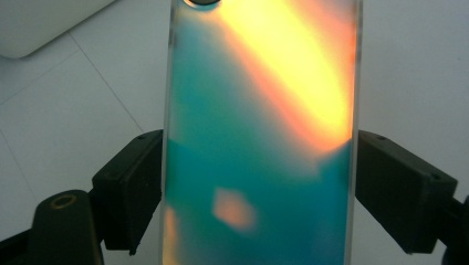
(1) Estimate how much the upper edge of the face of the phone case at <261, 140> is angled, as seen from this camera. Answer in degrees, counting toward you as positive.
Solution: 3
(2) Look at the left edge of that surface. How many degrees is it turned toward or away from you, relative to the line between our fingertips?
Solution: away by 1 deg
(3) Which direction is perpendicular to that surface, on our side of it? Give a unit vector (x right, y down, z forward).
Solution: [-0.01, 0.01, -1.00]
